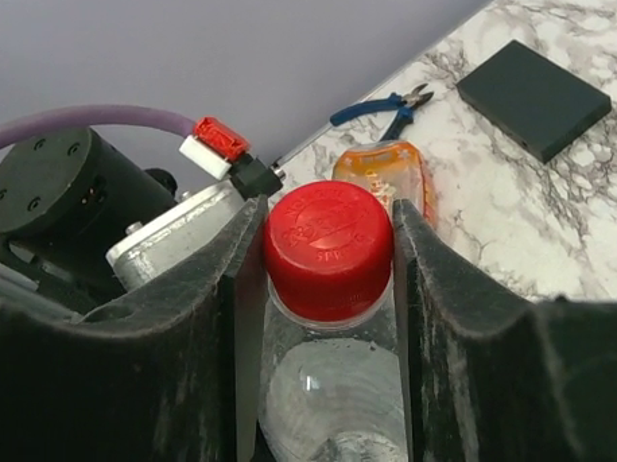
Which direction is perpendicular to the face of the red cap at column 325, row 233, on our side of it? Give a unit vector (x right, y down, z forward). [-0.10, -0.57, -0.82]
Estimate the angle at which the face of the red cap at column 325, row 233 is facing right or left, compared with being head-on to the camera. 5 deg left
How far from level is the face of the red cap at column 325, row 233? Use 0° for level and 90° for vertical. 23 deg
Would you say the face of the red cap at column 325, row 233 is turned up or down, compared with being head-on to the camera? up
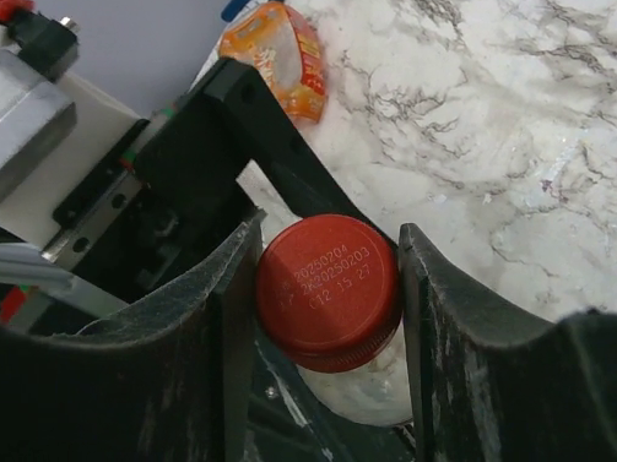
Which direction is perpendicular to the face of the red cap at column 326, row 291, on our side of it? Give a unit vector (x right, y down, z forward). [-0.23, -0.44, -0.87]
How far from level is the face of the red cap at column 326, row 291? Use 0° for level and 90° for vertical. 31 deg
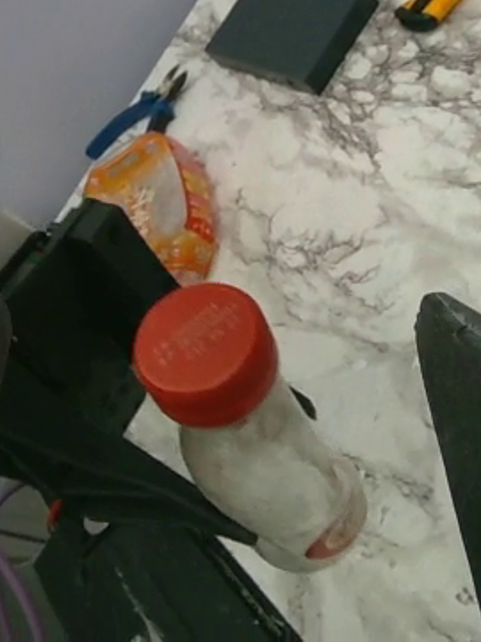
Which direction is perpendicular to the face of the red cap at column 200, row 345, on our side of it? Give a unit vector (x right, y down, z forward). [-0.23, -0.51, -0.83]
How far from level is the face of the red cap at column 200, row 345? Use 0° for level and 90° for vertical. 25 deg
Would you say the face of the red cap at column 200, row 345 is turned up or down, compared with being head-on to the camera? up
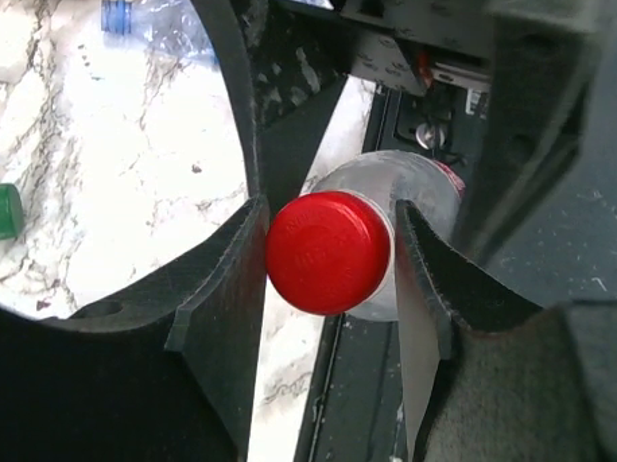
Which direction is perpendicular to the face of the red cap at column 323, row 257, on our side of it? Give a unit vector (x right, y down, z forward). [-0.29, 0.09, -0.95]
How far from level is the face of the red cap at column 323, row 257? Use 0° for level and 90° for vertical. 35 deg
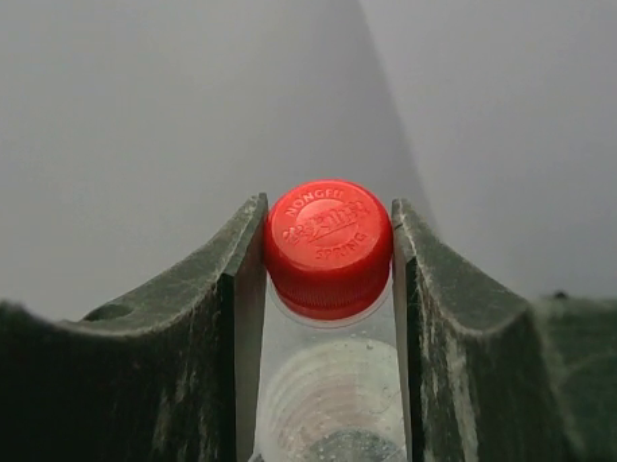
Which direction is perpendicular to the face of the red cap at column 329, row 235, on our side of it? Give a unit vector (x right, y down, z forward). [-0.14, -0.47, -0.87]
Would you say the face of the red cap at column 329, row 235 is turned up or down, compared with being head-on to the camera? up
